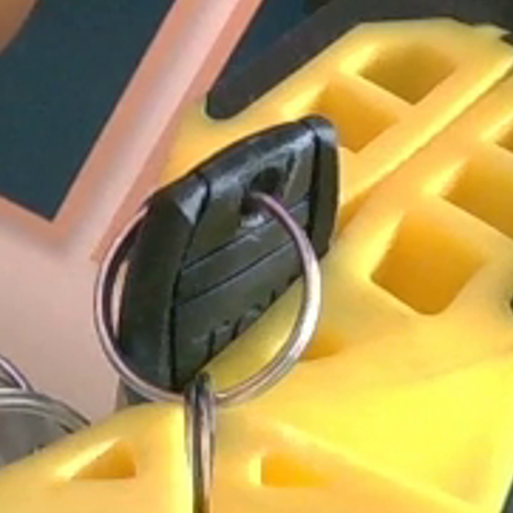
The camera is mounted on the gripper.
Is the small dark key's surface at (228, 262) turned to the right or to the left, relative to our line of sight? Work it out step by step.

Normal (right, down, forward): x=0.73, y=0.43, z=-0.53
Result: to the right

